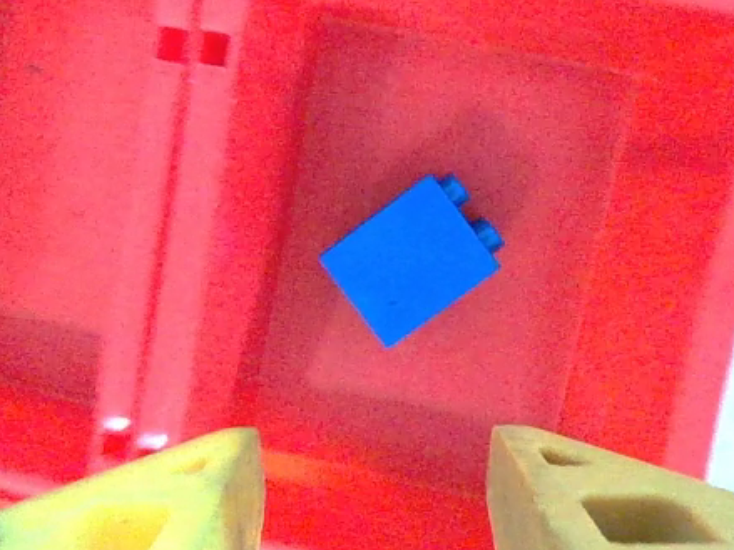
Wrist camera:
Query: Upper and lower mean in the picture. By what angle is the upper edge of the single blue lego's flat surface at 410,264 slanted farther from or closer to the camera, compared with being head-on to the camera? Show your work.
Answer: Normal (right, down, forward): [-0.09, 0.13, -0.99]
Result: 7 deg closer
